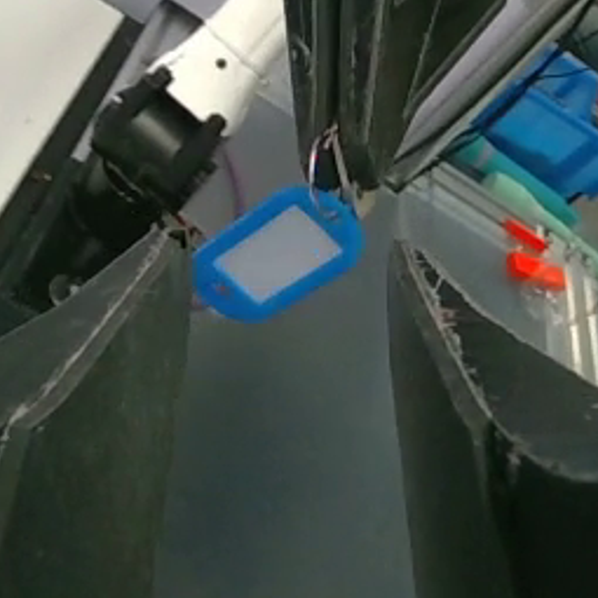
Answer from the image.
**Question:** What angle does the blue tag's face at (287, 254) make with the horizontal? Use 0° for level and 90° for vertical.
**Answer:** 82 degrees

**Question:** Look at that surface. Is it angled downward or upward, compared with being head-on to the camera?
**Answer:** Down

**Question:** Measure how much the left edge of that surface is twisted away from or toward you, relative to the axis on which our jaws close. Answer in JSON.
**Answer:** {"direction": "away", "degrees": 4}

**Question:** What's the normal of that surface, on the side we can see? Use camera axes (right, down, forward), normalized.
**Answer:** [-0.10, 0.62, -0.78]

